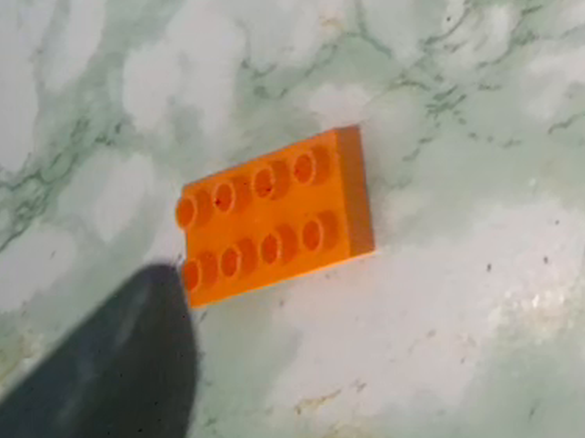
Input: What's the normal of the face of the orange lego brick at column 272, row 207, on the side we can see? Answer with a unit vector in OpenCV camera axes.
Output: (-0.68, 0.12, -0.73)
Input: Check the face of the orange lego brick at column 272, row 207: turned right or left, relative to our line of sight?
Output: Left
